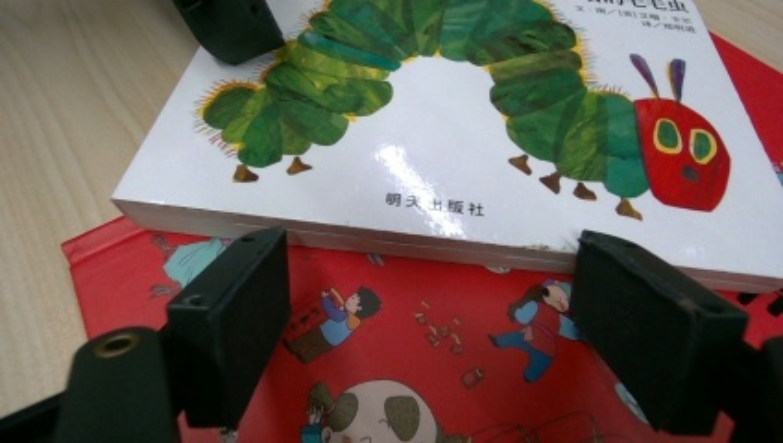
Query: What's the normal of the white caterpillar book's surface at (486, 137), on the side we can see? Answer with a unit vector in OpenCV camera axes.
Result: (0.03, -0.49, -0.87)
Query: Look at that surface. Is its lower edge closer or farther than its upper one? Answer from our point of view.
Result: Closer.
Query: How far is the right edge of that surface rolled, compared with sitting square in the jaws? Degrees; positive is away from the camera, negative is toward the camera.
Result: 1
